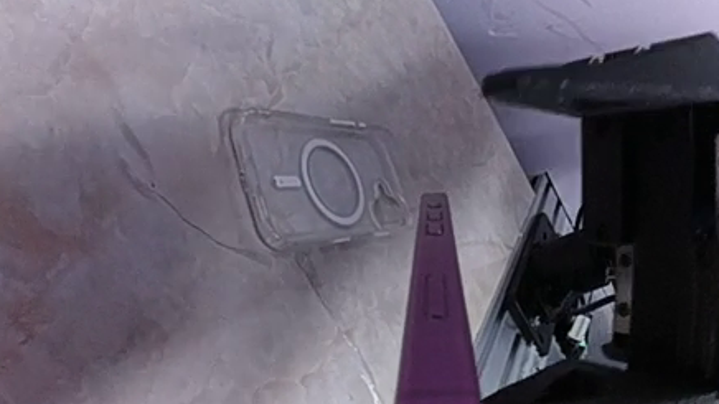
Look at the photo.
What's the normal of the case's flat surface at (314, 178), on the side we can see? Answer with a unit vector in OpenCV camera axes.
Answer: (0.77, -0.36, -0.53)
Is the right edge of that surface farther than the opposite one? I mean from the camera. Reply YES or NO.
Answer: YES
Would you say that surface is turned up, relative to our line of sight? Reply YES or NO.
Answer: YES
